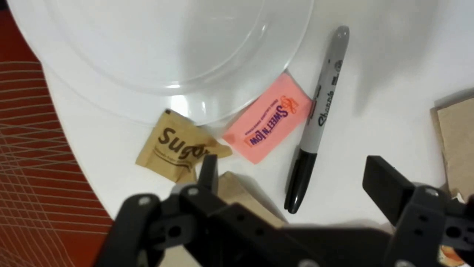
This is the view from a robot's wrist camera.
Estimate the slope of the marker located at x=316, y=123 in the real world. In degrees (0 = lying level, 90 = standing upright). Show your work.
Ends: upper x=344, y=25; lower x=290, y=212
Axis, lower to upper (right, down, forward): x=0.21, y=-0.95, z=-0.24
Up: x=0.08, y=0.30, z=-0.95
Result: 2 deg
